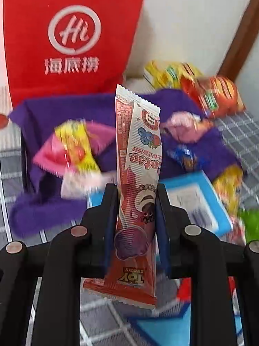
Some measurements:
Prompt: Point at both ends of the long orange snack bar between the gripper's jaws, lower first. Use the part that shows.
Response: [133, 307] and [139, 86]

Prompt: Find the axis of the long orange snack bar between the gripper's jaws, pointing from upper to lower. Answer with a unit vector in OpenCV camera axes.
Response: [-0.03, 0.98, -0.18]

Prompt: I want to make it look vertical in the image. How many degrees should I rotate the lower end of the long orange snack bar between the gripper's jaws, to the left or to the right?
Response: turn it 2° right

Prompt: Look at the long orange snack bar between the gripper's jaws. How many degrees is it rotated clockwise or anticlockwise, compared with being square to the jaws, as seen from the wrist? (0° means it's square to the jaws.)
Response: 2° clockwise

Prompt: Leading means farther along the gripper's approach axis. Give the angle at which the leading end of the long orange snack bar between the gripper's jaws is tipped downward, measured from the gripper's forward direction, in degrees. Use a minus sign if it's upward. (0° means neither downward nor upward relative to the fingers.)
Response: -55

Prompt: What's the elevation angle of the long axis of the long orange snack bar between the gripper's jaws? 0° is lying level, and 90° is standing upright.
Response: 26°

